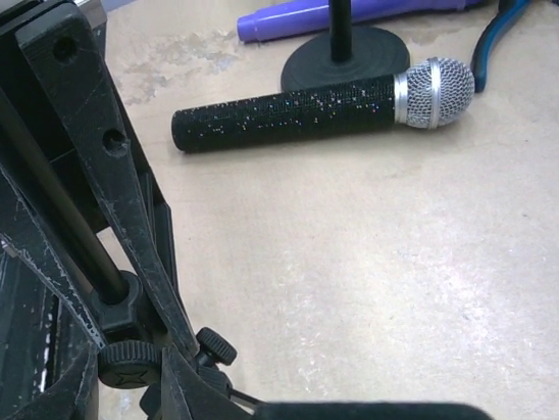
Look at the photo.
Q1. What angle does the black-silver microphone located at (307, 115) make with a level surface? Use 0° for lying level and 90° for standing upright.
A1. 4 degrees

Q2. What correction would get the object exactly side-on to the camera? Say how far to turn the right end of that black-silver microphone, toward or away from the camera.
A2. turn it away from the camera by 7 degrees

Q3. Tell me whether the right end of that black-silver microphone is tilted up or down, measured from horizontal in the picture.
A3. up

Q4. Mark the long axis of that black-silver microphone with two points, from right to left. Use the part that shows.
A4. (474, 87) and (173, 137)

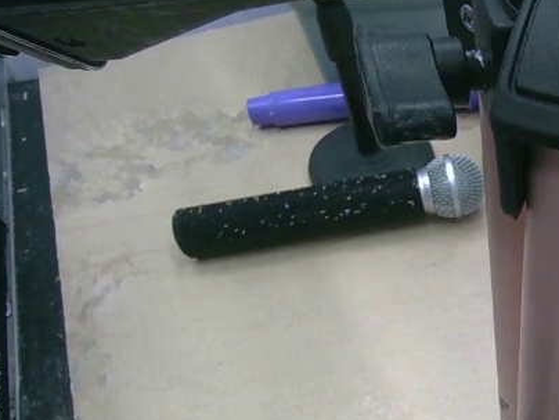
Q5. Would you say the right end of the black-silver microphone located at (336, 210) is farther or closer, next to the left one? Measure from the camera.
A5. closer

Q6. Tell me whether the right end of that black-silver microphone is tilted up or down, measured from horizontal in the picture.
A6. up

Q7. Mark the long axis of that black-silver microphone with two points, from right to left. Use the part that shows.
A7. (476, 184) and (174, 239)

